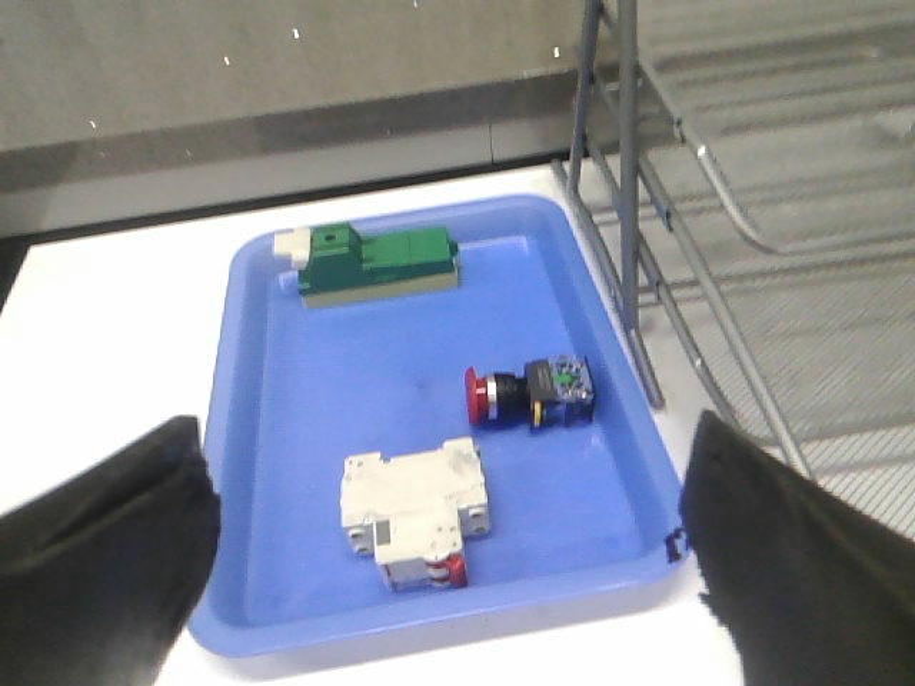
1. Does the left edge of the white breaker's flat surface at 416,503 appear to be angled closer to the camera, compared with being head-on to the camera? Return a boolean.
False
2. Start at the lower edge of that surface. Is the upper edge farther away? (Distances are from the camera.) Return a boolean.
True
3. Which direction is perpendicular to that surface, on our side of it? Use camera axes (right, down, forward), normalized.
[-0.08, -0.66, -0.74]
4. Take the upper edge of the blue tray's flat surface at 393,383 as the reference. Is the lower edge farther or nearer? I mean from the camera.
Nearer
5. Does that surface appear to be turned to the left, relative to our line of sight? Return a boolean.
True
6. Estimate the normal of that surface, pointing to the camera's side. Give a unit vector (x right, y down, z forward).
[-0.09, -0.67, -0.74]
